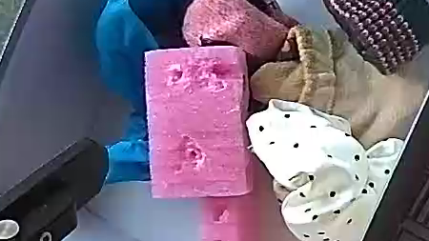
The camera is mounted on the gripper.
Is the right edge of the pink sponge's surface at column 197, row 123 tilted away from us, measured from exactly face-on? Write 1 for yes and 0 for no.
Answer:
0
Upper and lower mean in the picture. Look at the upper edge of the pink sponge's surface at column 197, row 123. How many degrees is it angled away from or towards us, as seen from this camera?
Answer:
1 degree towards us
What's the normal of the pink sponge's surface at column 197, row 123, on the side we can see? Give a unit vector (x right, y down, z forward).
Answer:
(-0.24, 0.01, -0.97)
